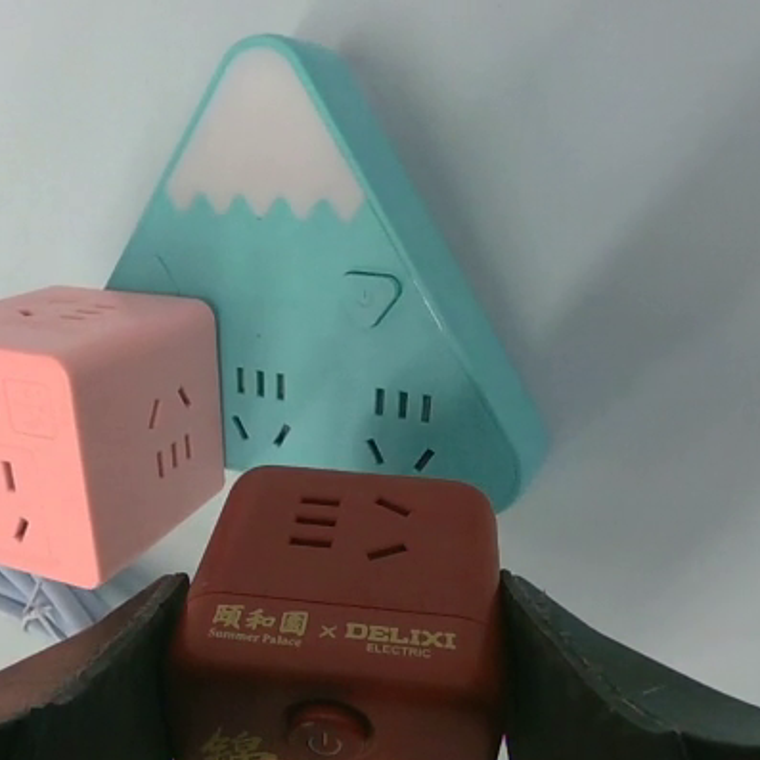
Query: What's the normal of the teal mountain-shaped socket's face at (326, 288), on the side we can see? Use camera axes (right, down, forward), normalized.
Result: (-0.32, 0.21, -0.92)
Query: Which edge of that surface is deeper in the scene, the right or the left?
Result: Left
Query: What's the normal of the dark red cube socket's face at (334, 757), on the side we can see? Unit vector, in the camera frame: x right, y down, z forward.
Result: (-0.10, 0.38, -0.92)
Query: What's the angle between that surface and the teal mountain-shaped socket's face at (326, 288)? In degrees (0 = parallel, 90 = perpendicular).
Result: 16 degrees
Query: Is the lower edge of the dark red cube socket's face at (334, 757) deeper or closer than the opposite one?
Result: Deeper
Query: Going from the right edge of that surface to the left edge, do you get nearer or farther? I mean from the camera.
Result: Farther
